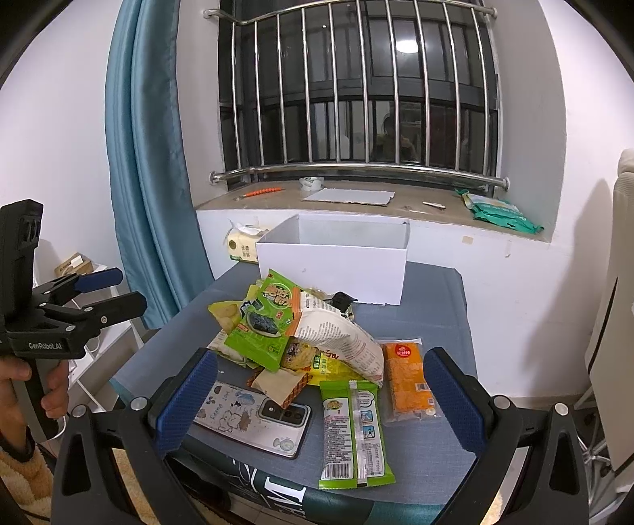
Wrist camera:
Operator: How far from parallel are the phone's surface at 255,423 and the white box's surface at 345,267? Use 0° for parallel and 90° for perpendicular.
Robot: 88 degrees
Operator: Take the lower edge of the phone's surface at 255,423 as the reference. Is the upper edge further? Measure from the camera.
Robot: Yep
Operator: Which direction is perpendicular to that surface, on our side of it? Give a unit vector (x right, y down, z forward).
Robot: x=-0.04, y=-0.88, z=-0.47
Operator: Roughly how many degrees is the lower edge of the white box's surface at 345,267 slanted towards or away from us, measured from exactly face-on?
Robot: Away from us by 28 degrees
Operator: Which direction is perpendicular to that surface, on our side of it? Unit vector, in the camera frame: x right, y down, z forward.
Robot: x=-0.20, y=0.44, z=-0.87
